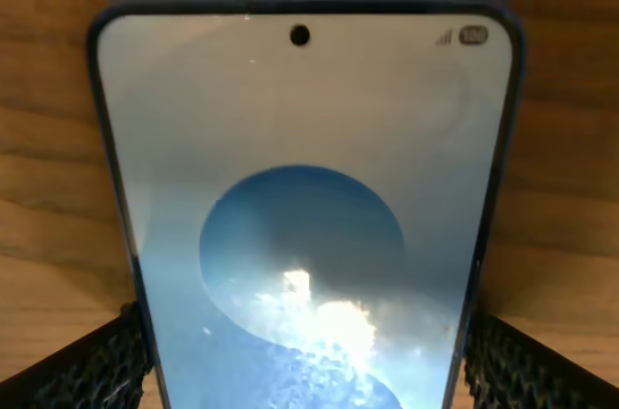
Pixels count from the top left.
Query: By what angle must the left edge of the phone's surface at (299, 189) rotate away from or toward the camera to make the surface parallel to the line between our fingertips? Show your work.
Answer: Normal (right, down, forward): (0.00, 0.35, -0.94)
Line between the fingertips: (1.00, 0.01, 0.00)
Result: 0 degrees.
